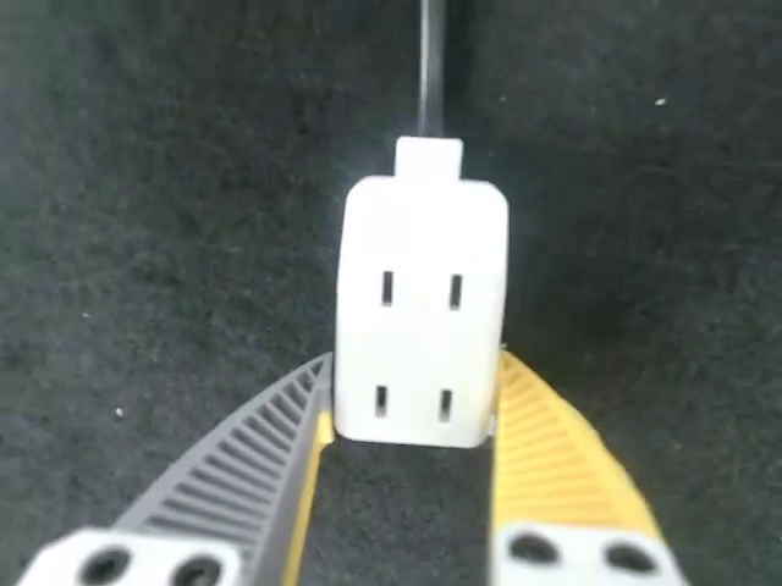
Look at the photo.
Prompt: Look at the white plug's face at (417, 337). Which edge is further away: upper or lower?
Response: The lower edge.

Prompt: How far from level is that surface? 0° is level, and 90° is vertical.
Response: 2 degrees.

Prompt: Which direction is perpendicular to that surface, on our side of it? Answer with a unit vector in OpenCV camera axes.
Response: x=-0.10, y=0.32, z=-0.94

